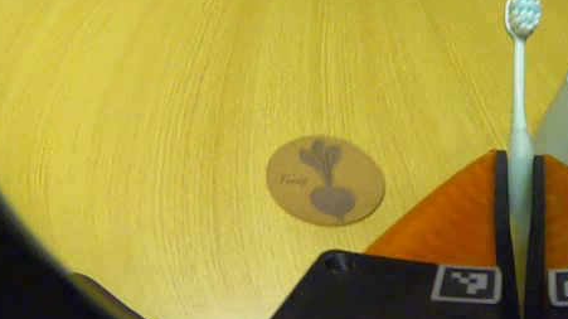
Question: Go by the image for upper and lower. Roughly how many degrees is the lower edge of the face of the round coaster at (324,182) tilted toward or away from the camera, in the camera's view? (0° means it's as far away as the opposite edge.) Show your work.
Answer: Normal (right, down, forward): [-0.07, -0.50, -0.86]
Result: 27 deg toward the camera

